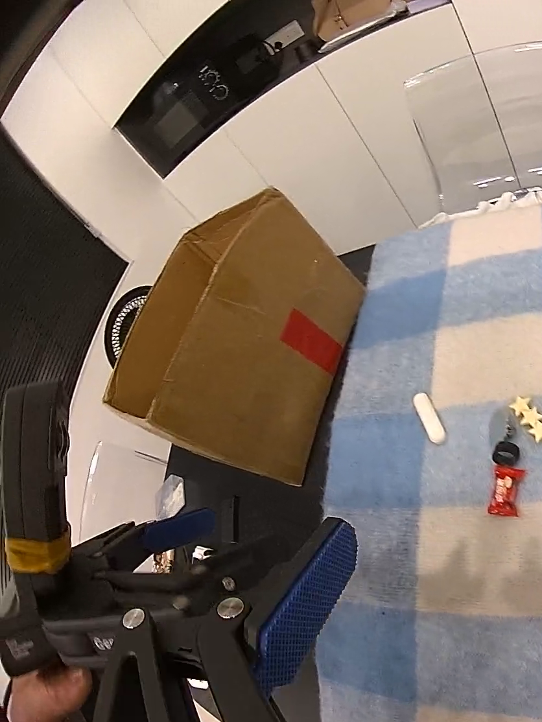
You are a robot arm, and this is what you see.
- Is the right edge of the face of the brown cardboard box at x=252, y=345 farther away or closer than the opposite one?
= Farther away
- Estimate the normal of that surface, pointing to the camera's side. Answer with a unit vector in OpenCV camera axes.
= [0.60, 0.01, -0.80]
